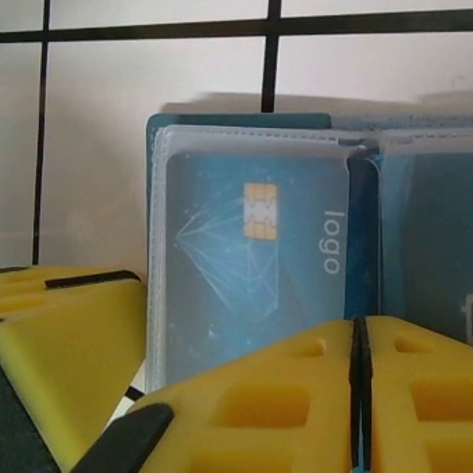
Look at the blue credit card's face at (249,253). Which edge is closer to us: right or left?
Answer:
the right edge
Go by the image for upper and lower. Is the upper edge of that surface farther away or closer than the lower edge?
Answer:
closer
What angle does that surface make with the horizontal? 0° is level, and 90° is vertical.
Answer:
2 degrees
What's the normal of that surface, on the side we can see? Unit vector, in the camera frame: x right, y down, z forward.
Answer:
[-0.70, 0.12, -0.71]
